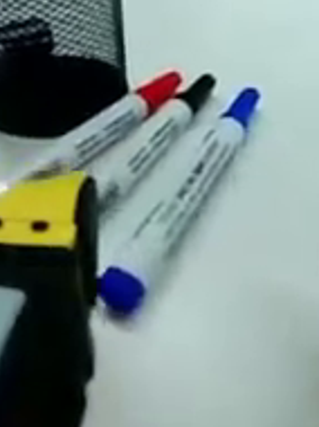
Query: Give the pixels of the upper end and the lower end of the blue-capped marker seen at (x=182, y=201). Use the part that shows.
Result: (x=254, y=89) and (x=106, y=309)
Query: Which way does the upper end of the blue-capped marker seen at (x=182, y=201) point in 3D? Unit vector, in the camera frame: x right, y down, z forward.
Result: x=0.45, y=-0.66, z=0.60
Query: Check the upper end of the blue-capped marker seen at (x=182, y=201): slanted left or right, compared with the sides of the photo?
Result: right
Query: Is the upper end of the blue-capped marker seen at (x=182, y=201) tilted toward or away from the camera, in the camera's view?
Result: away
